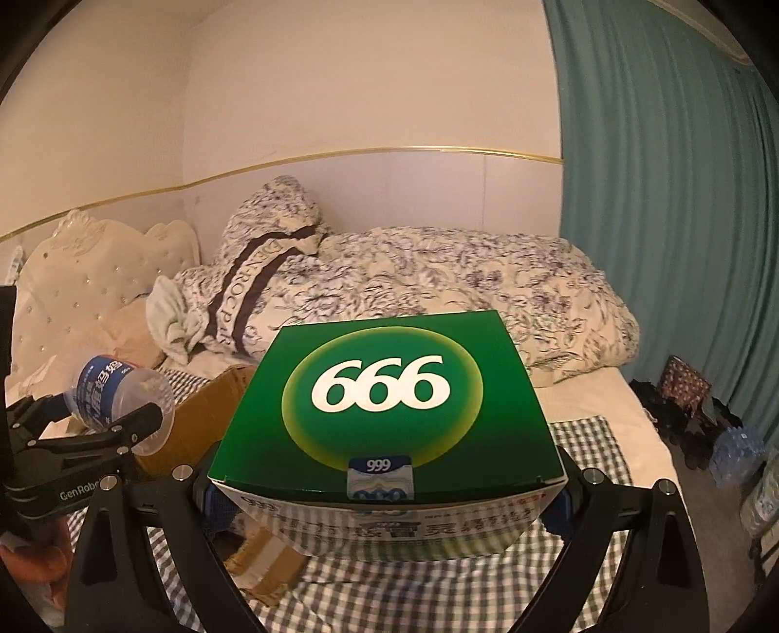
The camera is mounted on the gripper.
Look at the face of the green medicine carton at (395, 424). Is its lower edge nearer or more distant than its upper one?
Nearer.
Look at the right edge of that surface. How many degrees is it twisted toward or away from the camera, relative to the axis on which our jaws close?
Toward the camera by 6°.
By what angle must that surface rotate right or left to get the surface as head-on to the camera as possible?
Turn it right by 6°.
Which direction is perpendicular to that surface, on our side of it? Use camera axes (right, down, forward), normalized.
x=-0.10, y=-0.83, z=-0.55
